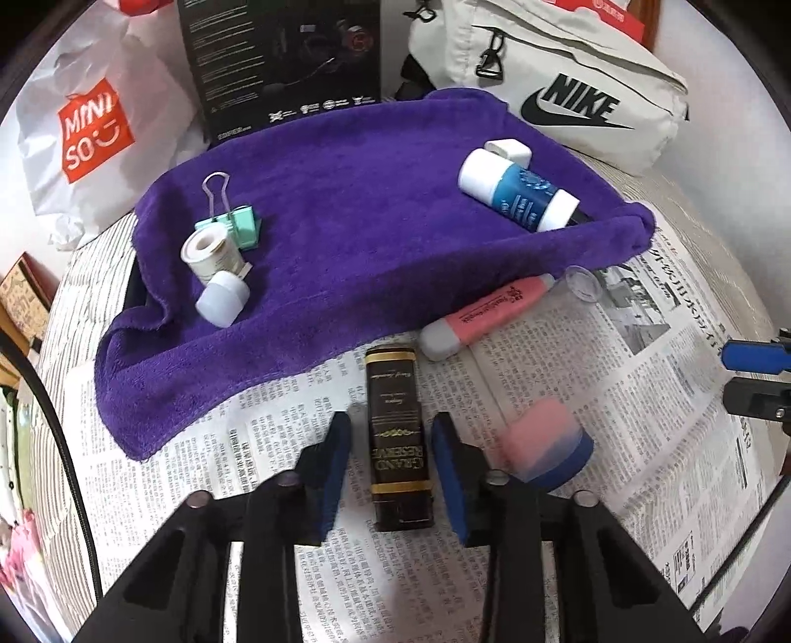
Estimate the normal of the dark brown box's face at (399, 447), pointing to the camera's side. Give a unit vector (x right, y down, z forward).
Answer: [-0.01, -0.49, -0.87]
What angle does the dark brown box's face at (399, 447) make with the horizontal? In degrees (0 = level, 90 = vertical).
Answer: 1 degree
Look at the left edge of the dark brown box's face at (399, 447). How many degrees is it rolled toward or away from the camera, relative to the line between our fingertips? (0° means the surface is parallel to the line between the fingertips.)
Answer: away by 2 degrees
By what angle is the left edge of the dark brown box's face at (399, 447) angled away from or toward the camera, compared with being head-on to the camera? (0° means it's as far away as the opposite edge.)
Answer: 0 degrees
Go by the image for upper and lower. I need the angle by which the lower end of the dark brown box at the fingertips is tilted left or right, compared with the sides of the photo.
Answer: right by 5 degrees
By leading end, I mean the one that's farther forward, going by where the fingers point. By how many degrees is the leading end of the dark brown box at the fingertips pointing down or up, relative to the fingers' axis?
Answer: up by 49 degrees
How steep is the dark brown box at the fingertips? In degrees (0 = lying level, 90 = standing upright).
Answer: 0 degrees
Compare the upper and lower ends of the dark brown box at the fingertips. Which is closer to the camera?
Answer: lower
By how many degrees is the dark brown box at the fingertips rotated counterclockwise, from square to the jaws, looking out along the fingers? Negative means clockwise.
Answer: 6
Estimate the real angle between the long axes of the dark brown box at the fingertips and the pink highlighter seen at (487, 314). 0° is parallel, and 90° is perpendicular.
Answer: 63 degrees
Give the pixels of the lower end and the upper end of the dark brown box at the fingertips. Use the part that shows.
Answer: (405, 531) and (389, 345)
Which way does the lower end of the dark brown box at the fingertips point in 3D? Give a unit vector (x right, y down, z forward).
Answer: [0.08, 0.87, -0.49]
